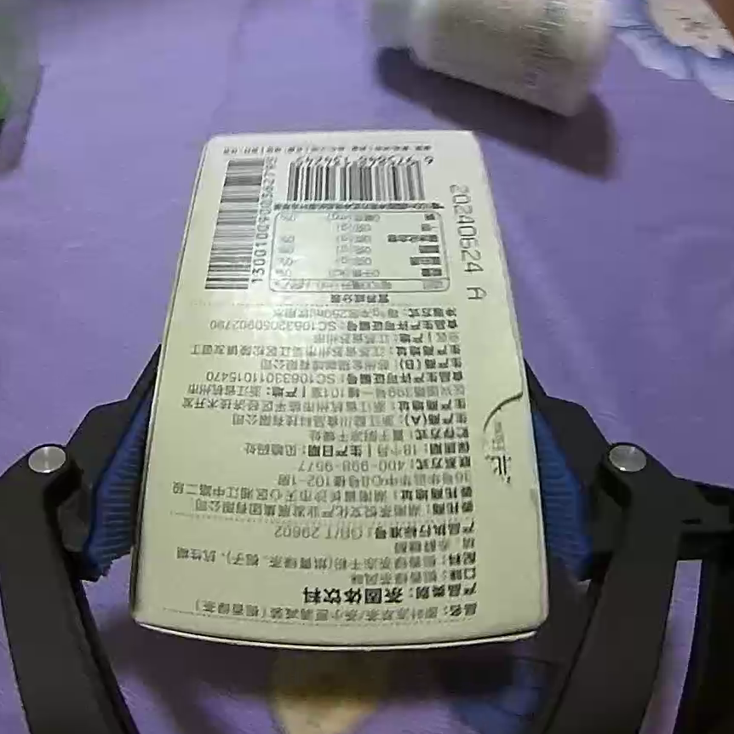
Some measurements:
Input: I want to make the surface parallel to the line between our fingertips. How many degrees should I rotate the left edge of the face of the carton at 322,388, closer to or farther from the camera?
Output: turn it 4 deg closer to the camera
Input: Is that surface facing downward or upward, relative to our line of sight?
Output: upward
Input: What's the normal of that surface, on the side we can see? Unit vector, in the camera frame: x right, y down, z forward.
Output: (0.01, -0.36, -0.93)
